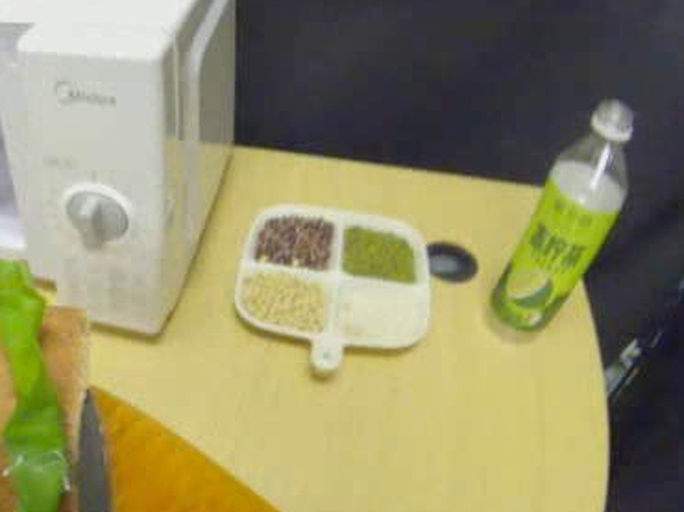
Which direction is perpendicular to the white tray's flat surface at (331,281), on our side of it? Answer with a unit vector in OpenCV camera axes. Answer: x=0.20, y=-0.73, z=-0.65
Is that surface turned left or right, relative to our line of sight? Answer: right
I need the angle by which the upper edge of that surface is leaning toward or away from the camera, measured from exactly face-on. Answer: away by 45°
